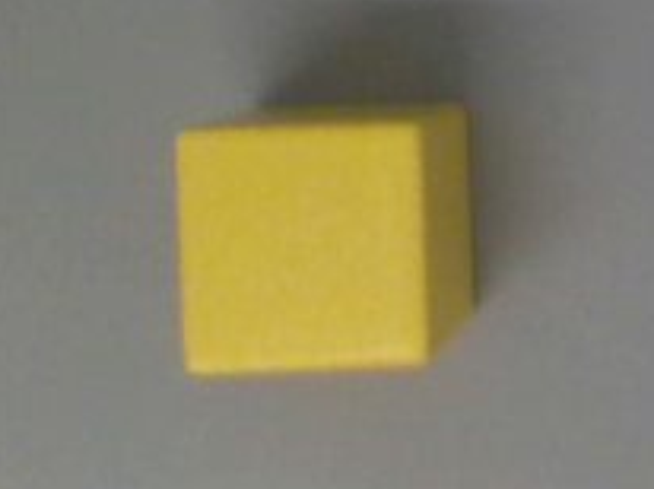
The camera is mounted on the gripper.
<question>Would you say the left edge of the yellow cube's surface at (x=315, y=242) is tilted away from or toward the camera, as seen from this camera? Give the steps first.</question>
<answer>Normal (right, down, forward): (-0.21, 0.13, -0.97)
Result: away</answer>
